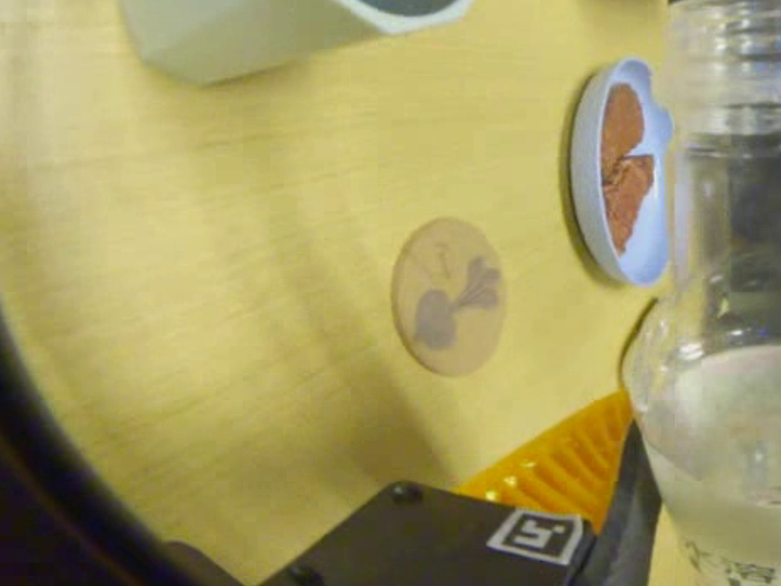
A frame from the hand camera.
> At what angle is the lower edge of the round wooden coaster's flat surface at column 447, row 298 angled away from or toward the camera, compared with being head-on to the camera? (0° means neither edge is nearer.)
2 degrees toward
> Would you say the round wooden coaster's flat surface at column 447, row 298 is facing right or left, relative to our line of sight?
right
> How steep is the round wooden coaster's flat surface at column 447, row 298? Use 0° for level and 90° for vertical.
1 degree
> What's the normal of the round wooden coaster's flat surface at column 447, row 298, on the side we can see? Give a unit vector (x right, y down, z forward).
x=0.66, y=-0.02, z=-0.75
